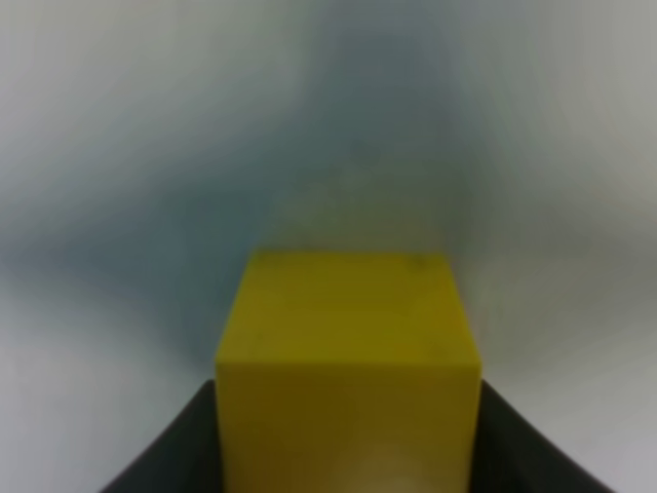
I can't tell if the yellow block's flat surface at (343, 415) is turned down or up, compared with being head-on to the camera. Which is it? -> down
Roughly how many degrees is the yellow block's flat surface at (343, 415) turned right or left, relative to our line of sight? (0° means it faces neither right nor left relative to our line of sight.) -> 1° right
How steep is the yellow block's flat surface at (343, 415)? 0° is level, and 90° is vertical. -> 9°
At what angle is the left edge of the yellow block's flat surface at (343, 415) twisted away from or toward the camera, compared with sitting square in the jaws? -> 0°
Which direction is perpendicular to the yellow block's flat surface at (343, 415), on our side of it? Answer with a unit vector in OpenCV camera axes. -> x=0.00, y=0.28, z=-0.96
